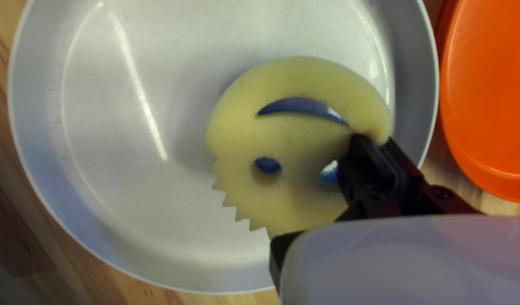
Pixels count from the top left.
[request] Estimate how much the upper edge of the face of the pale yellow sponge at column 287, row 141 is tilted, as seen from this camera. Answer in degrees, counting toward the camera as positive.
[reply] 23
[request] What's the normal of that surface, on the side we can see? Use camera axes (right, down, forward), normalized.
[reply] (-0.08, 0.42, -0.90)
